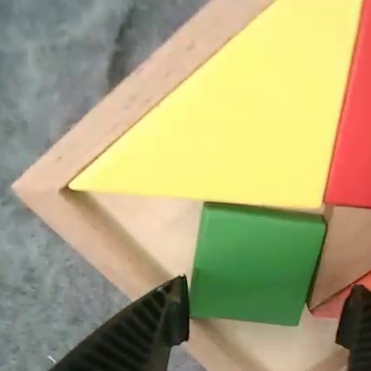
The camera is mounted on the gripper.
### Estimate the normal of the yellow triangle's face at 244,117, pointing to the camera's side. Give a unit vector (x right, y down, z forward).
[-0.03, 0.32, -0.95]

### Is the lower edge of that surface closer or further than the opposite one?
further

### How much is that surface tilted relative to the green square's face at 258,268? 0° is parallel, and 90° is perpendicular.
1°

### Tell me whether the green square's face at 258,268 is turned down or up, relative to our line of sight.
down

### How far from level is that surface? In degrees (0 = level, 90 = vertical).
1°

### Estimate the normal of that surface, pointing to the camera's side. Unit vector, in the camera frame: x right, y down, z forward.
[-0.01, 0.32, -0.95]

